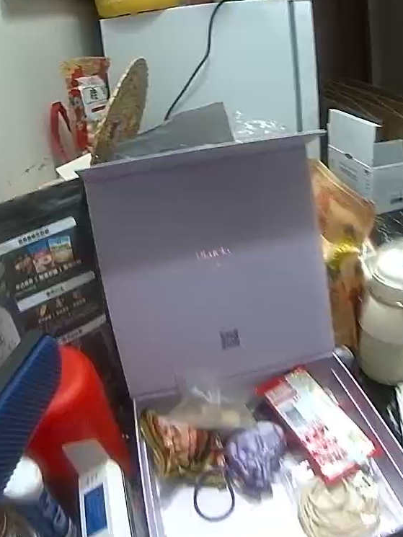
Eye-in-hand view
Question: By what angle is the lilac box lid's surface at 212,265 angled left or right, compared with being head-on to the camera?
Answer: Right by 8°.

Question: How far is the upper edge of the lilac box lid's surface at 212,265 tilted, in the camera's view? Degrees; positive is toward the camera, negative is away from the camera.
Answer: 8

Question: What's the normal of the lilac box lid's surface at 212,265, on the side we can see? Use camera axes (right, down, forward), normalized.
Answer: (0.12, 0.15, -0.98)

